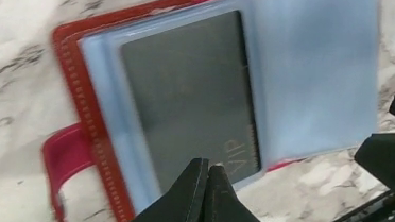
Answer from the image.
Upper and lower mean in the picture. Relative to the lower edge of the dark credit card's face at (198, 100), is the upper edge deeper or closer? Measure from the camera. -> closer
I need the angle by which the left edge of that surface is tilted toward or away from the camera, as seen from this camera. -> 24 degrees toward
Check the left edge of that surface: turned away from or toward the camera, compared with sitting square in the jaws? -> toward
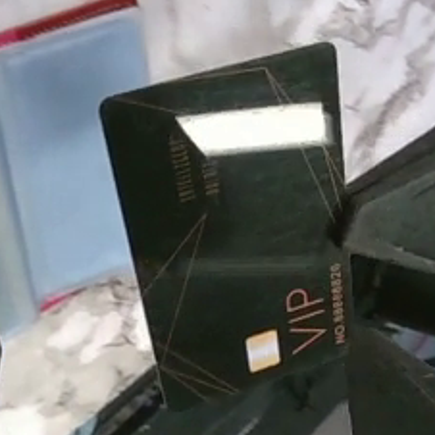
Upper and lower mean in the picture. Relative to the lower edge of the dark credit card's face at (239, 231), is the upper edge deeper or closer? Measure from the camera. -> closer
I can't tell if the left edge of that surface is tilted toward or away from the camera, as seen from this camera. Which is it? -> toward
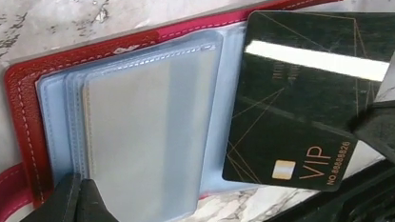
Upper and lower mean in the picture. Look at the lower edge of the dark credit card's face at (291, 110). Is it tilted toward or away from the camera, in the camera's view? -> away
